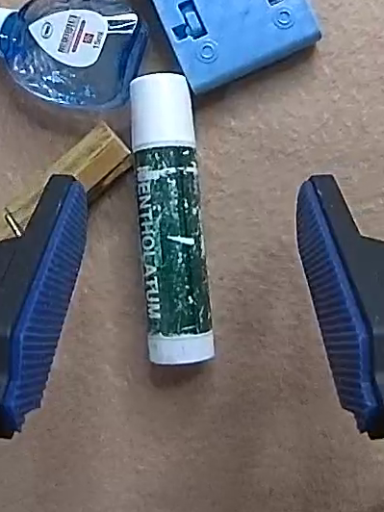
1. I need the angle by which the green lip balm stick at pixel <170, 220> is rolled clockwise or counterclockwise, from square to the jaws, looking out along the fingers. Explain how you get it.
Ends: upper <159, 71>; lower <182, 367>
Axis, lower to upper (right, down, forward): x=-0.08, y=-1.00, z=0.00
Fingers: x=-0.01, y=-0.59, z=0.81
Result: 6 deg counterclockwise
